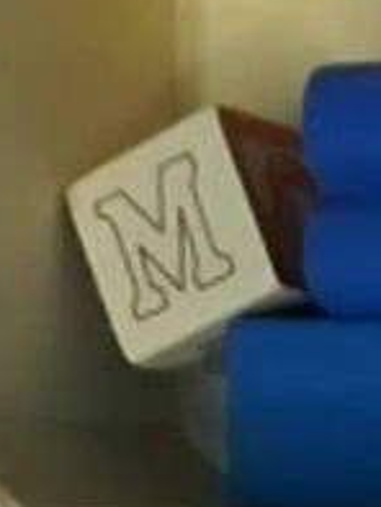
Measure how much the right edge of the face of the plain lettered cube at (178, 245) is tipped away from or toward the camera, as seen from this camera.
Toward by 35°.
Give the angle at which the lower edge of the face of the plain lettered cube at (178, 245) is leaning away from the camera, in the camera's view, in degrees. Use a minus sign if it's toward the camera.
-7
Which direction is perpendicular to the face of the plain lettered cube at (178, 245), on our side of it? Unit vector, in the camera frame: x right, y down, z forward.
x=-0.56, y=-0.10, z=-0.82
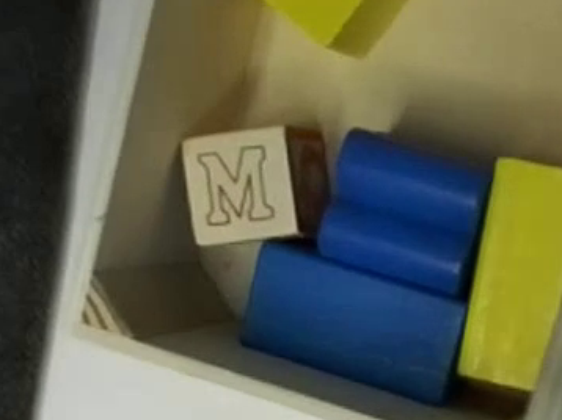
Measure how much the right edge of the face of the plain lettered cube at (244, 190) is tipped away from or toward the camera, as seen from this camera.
Toward by 23°.
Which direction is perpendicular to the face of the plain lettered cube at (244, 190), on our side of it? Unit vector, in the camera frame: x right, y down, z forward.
x=-0.37, y=0.00, z=-0.93
